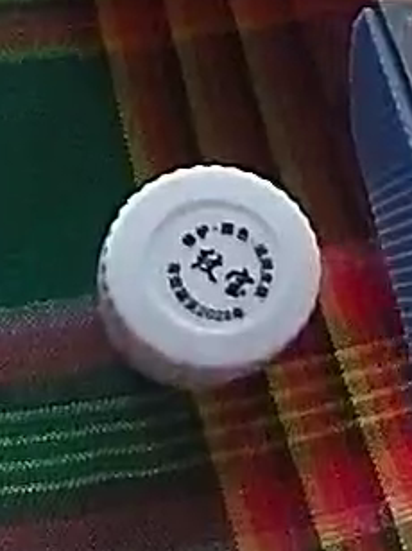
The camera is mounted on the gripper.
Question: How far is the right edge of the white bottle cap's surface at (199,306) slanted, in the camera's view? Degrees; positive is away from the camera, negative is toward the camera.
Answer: 7

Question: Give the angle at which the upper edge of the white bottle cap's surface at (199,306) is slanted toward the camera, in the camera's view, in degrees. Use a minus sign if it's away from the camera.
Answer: -12

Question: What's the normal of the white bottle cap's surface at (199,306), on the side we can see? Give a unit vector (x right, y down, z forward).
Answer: x=0.12, y=-0.24, z=-0.96

